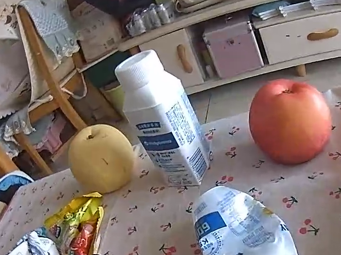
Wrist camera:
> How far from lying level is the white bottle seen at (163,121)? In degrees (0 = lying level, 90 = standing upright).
85°
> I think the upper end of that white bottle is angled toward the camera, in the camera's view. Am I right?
Yes
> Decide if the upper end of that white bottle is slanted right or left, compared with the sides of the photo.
Left
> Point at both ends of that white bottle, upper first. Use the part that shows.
(133,55) and (195,187)
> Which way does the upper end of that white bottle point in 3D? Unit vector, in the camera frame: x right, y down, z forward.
x=-0.39, y=-0.83, z=-0.39
